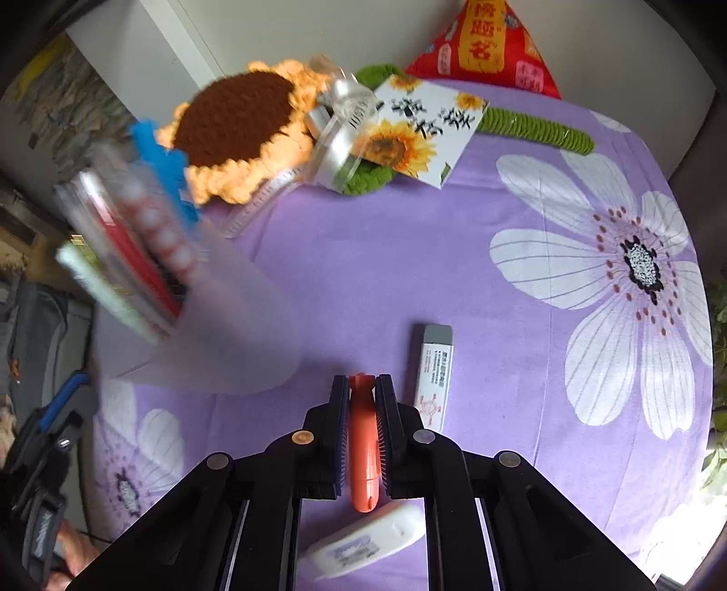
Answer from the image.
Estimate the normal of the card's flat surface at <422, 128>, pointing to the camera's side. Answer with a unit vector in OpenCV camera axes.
[-0.15, -0.24, -0.96]

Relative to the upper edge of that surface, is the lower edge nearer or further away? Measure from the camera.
Nearer.

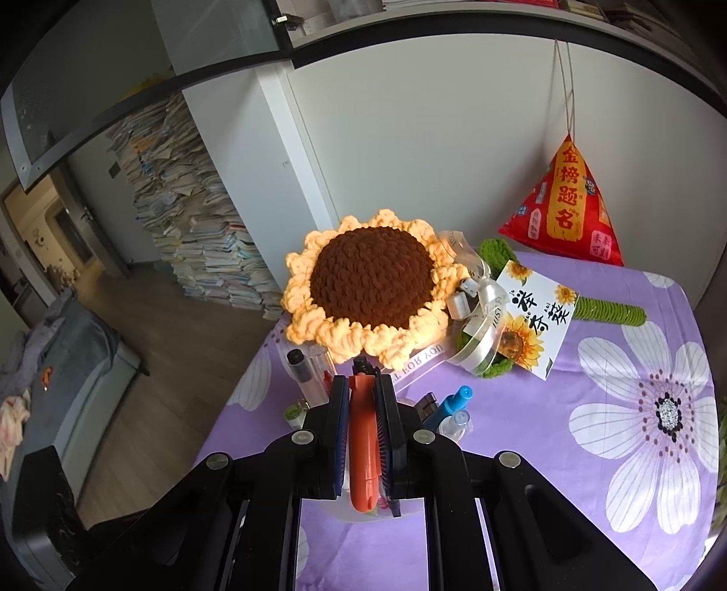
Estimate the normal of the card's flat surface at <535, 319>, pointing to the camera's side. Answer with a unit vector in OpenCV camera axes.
[-0.22, -0.60, -0.77]

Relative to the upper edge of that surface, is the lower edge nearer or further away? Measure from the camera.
Nearer.

